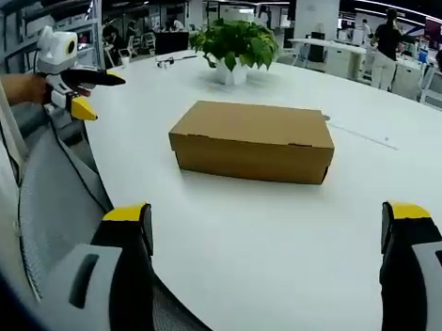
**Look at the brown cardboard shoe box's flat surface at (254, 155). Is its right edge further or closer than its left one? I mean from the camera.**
Closer

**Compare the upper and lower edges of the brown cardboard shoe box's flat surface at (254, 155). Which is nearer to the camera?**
The upper edge

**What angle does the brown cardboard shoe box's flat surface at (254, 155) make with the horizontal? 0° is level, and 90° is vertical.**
88°

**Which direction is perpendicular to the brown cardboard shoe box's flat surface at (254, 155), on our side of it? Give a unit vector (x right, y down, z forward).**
[-0.26, 0.68, -0.69]

